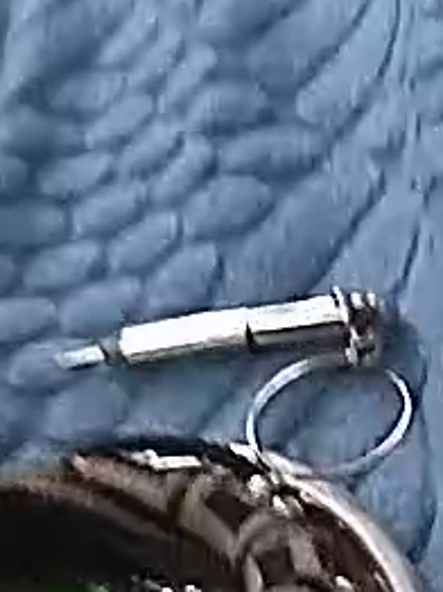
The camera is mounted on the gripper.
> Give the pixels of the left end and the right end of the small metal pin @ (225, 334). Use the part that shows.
(54, 354) and (396, 316)
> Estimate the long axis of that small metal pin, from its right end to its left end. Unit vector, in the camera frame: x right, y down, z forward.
x=-0.86, y=0.11, z=0.50
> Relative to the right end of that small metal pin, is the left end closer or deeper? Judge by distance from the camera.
deeper
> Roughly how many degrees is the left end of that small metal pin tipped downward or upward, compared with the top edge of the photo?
downward by 6°
